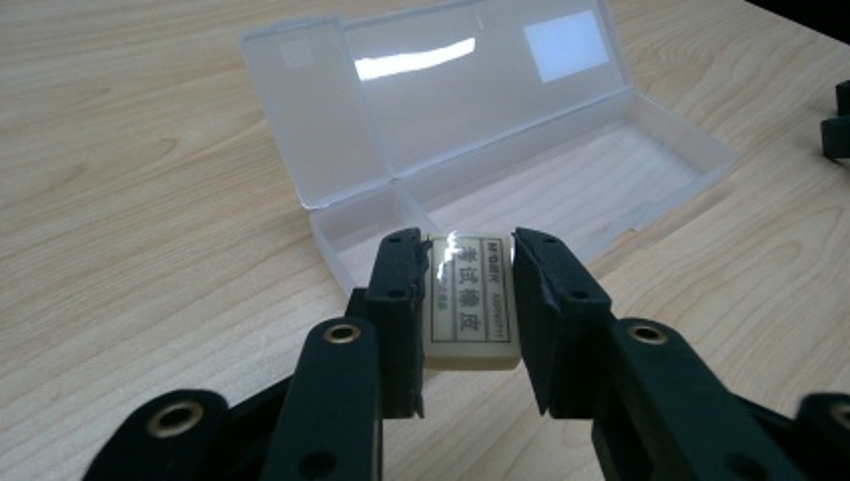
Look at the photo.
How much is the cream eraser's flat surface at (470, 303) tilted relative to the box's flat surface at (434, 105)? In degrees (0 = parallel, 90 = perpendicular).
43 degrees
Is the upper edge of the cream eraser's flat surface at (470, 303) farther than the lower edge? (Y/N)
Y
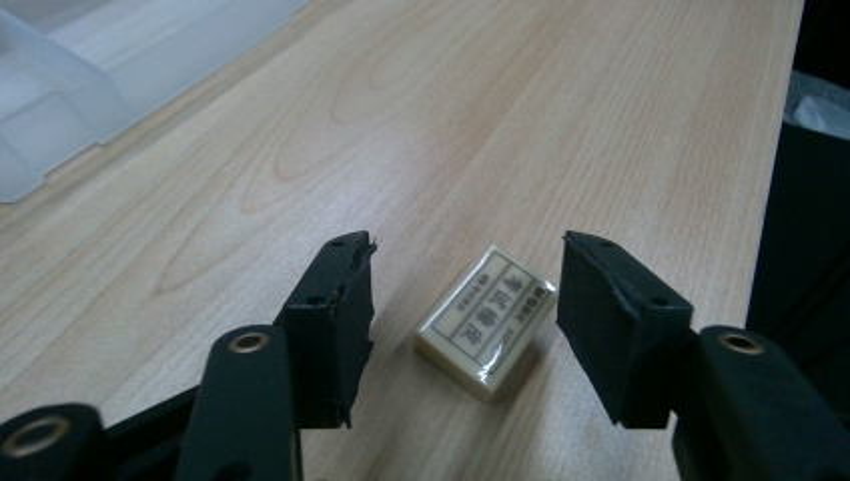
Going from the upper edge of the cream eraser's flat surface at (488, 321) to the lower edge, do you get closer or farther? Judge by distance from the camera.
closer
